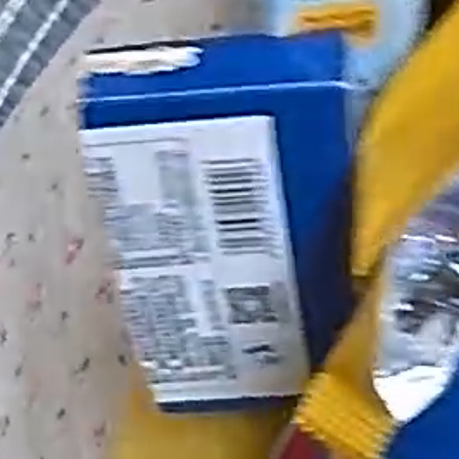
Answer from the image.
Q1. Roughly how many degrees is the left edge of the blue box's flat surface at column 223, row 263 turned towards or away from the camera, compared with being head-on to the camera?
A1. 7 degrees away.

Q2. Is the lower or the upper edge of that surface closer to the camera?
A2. Upper.

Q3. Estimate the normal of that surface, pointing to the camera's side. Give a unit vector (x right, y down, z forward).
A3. (-0.09, 0.61, -0.78)

